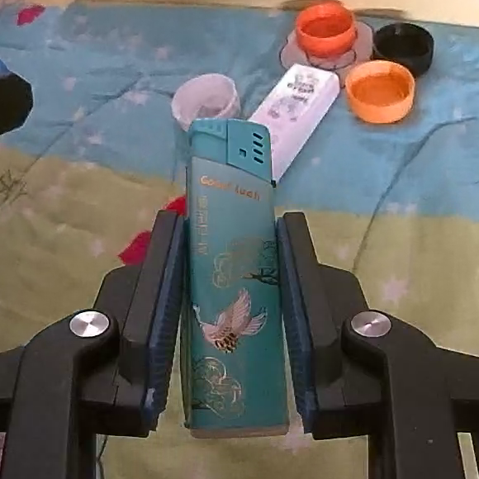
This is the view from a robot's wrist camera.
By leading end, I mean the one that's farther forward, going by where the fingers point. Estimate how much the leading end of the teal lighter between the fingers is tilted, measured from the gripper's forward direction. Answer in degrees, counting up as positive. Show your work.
Ends: upper (225, 116); lower (240, 437)
Axis, lower to upper (right, down, forward): (-0.05, -0.94, 0.35)
Fingers: (-0.01, -0.52, 0.86)
Result: 38
